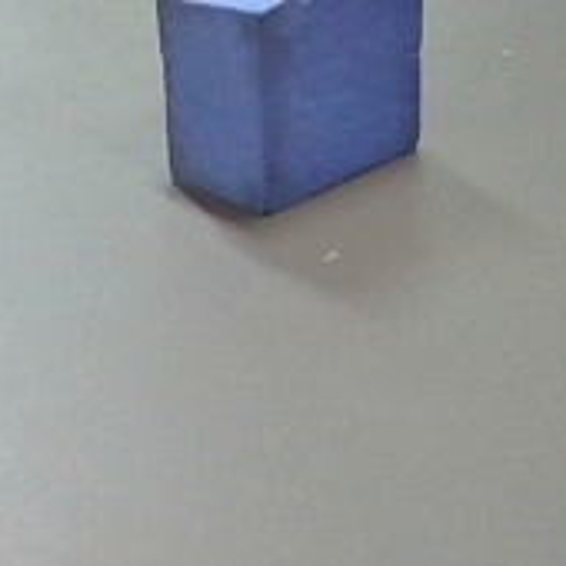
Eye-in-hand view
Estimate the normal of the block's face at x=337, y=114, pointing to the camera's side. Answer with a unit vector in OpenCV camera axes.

x=0.59, y=0.33, z=-0.74

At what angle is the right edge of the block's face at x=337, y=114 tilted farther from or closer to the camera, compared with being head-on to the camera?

Farther from the camera by 39 degrees.

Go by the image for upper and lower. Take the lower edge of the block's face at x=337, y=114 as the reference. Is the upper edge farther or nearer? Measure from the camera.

Nearer.

